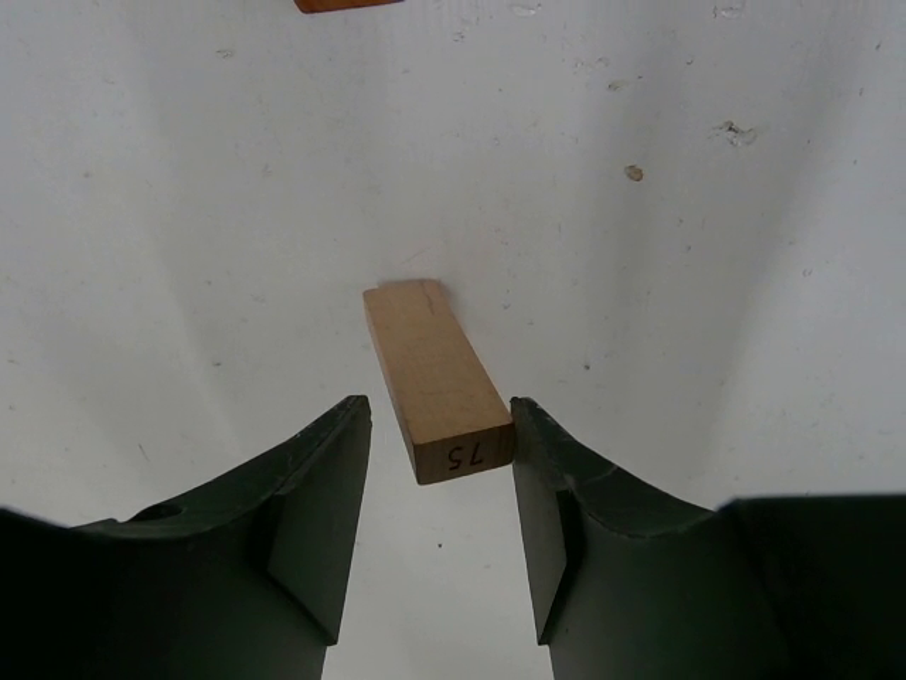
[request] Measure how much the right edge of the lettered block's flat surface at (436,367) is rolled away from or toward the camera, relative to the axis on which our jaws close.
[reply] Toward the camera by 2°
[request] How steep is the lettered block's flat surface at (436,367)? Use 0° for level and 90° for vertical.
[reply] 89°
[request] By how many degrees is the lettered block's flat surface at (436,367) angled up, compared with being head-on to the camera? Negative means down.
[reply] 51
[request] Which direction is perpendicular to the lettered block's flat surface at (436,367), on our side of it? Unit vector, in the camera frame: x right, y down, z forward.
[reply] [-0.05, -0.81, -0.59]
